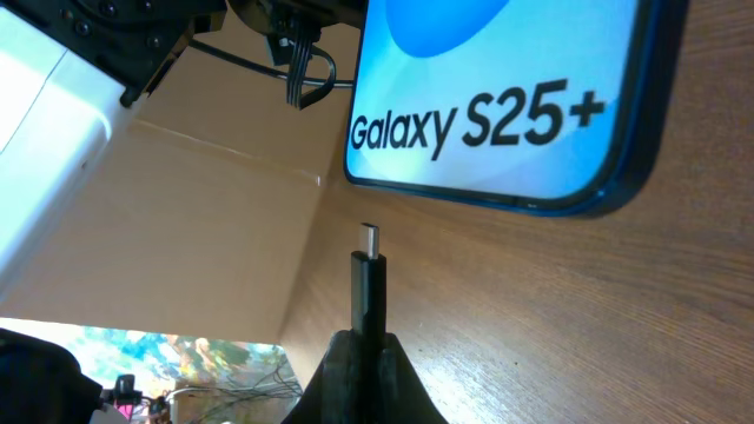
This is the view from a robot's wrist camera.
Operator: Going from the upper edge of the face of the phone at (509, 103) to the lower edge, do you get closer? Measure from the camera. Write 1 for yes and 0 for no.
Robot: 1
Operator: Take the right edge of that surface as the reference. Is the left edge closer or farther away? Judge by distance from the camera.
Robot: farther away
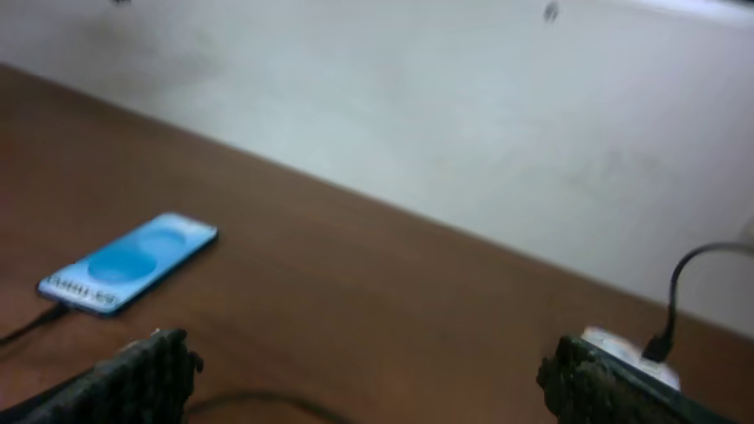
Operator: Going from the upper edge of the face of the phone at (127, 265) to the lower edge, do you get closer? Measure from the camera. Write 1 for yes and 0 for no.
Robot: 1
